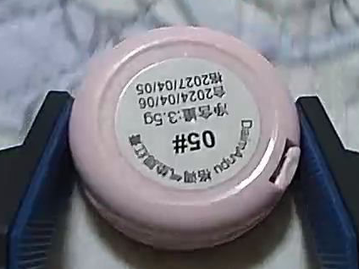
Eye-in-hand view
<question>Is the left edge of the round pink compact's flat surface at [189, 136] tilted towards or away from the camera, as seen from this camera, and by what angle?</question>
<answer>Towards the camera by 6°.</answer>
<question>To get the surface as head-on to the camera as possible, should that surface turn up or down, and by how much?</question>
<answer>Turn it down by 17°.</answer>
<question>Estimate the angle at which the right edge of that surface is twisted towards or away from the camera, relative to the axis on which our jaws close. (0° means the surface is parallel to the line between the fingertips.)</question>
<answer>Away from the camera by 4°.</answer>
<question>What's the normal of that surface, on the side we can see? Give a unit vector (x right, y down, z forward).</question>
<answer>(0.08, -0.30, -0.95)</answer>
